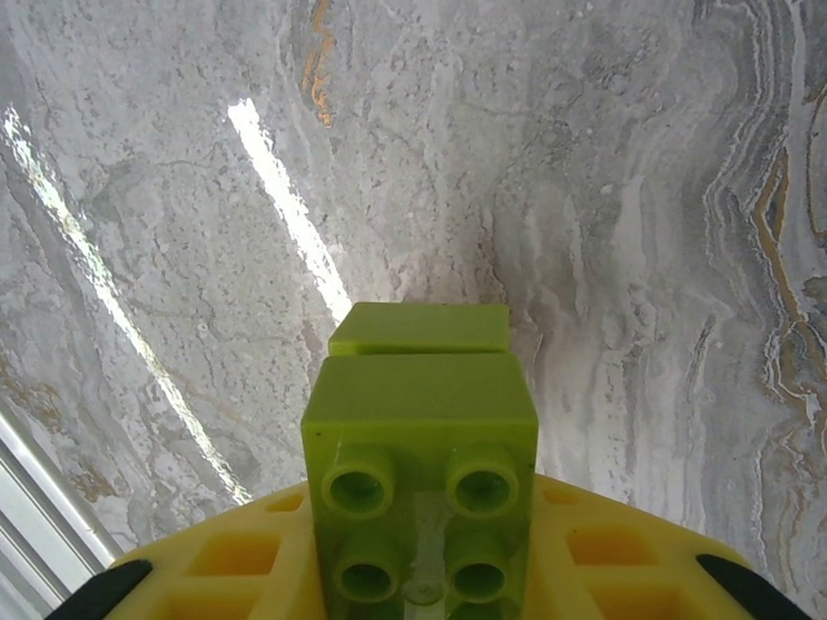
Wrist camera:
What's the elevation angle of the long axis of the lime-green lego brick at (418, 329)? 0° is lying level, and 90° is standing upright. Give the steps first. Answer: Ends: right (508, 325); left (328, 332)
Axis, left to right (right, down, forward): [1.00, -0.04, -0.04]
Up: [-0.17, 0.38, -0.91]
Result: 9 degrees
